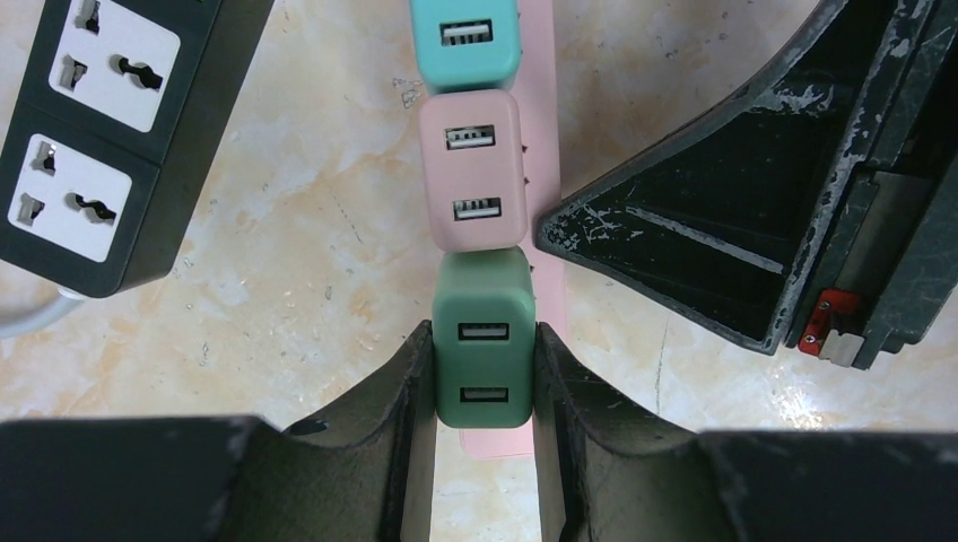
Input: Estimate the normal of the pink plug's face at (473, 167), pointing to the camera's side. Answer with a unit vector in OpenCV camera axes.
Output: x=-0.04, y=0.28, z=-0.96
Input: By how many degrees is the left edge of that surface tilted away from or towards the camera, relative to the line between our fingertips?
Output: 1° away
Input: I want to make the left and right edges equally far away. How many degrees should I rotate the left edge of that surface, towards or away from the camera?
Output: turn it 3° towards the camera
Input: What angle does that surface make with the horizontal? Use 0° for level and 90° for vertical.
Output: 4°
